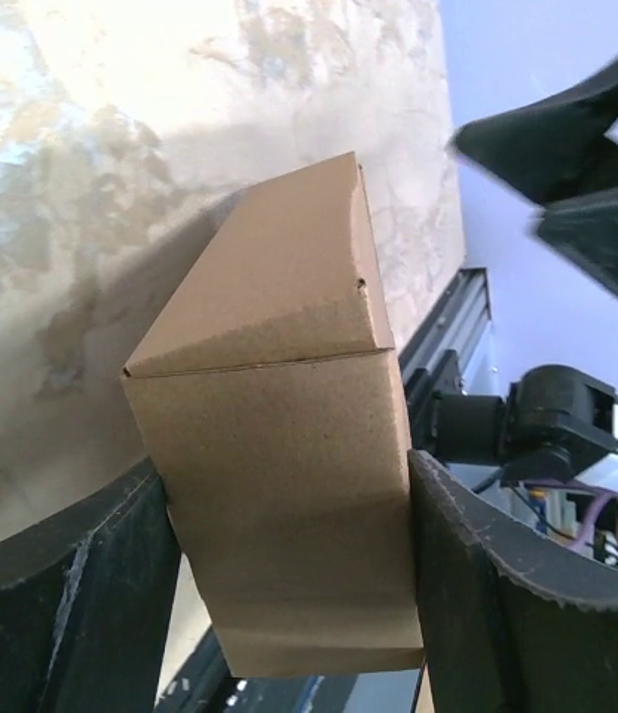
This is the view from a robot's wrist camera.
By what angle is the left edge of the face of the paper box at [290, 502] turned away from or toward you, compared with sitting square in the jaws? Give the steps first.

Normal (right, down, forward): (-0.09, 0.41, -0.91)
Line between the fingertips: (1.00, 0.00, -0.02)
Result: 4 degrees away.

